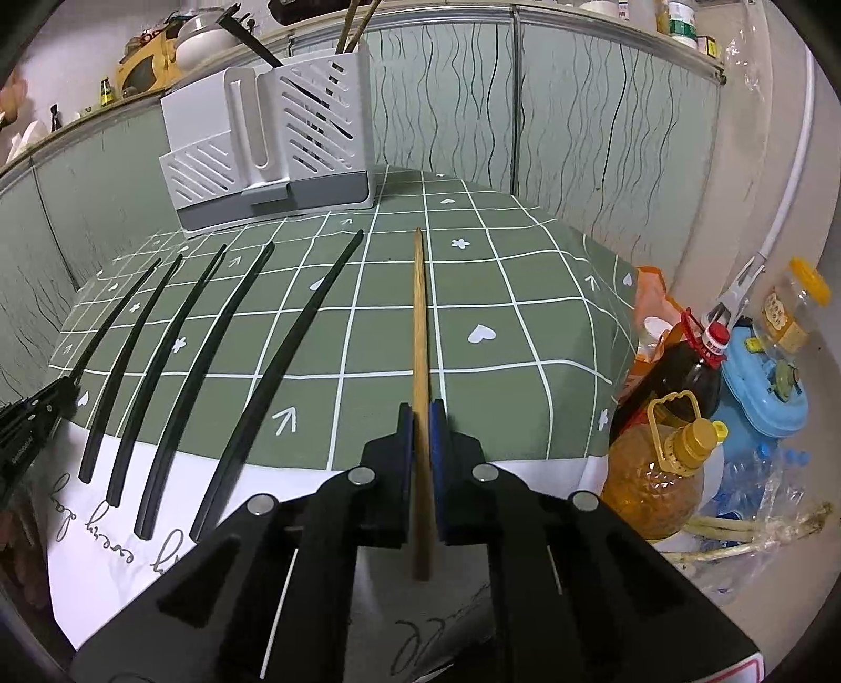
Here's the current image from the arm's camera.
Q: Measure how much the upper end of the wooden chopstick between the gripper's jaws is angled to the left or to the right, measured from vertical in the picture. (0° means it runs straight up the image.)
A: 1 degree to the left
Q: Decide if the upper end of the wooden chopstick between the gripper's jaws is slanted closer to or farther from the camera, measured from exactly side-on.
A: Farther from the camera
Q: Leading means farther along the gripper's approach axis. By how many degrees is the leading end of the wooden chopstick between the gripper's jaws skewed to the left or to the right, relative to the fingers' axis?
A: 0 degrees
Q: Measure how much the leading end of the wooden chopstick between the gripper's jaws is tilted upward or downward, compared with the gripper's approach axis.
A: 28 degrees upward
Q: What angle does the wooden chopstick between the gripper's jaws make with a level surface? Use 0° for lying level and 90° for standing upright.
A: 1 degree
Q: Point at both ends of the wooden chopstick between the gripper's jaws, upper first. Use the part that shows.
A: (x=418, y=227) and (x=424, y=580)
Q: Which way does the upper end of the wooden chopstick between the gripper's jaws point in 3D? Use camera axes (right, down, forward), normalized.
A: x=-0.01, y=-0.70, z=0.72
